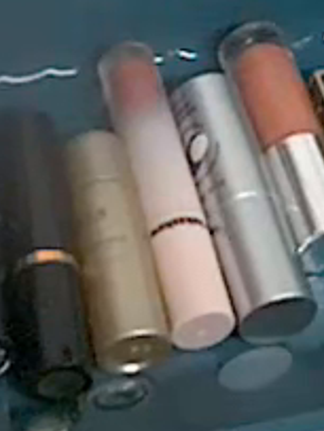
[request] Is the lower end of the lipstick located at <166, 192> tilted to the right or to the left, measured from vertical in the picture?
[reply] To the right
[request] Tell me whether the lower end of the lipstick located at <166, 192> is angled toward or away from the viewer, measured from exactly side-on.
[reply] Toward the viewer
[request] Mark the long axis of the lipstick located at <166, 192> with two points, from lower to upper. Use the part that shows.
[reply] <211, 345> and <122, 45>
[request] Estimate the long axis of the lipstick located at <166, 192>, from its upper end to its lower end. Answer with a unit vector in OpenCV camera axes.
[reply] x=0.25, y=0.81, z=-0.53
